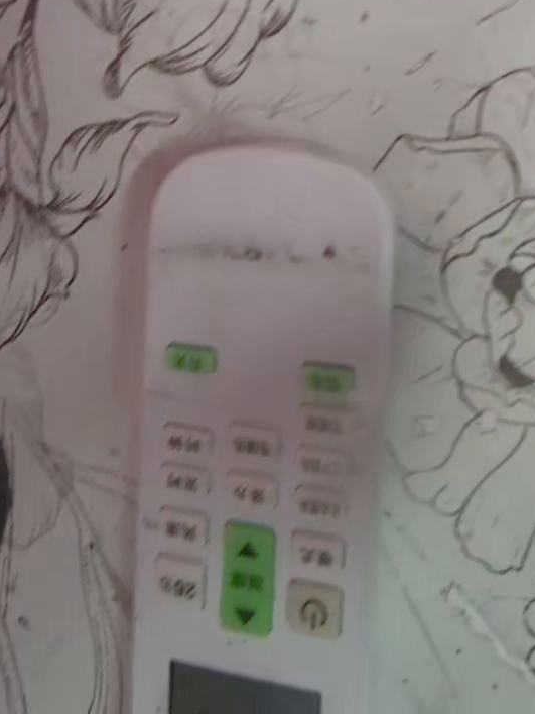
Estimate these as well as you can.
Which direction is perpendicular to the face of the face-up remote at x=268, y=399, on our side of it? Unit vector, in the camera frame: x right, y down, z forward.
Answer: (-0.26, 0.34, -0.90)
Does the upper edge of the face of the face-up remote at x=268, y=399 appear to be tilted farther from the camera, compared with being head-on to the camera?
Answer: no
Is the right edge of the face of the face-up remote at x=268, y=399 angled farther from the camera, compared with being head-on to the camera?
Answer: no
